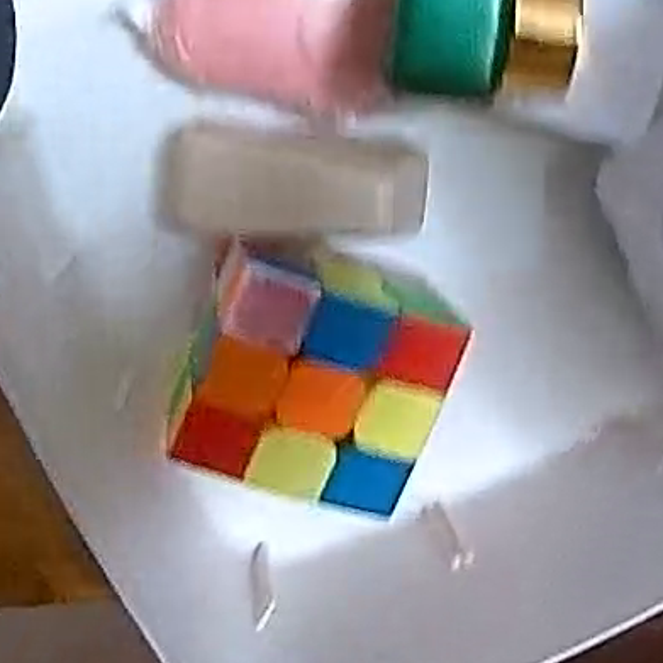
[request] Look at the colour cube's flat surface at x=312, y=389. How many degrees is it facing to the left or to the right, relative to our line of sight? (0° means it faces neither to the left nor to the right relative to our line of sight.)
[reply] 6 deg to the right
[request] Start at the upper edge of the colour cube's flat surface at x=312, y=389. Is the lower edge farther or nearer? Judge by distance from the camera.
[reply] farther
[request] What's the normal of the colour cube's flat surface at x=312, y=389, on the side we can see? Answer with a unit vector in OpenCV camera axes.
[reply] (0.12, 0.32, -0.94)
